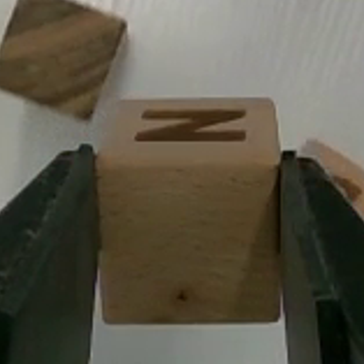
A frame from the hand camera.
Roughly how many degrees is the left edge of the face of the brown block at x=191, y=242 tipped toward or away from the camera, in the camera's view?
away by 2°
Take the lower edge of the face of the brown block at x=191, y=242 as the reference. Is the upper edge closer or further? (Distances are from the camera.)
closer
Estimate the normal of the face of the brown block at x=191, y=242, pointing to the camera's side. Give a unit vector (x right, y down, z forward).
x=-0.05, y=0.42, z=-0.91
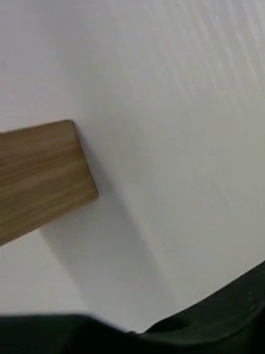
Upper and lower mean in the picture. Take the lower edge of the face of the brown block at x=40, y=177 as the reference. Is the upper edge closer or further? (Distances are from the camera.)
further
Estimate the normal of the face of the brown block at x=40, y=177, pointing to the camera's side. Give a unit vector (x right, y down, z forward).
x=0.84, y=-0.13, z=-0.53
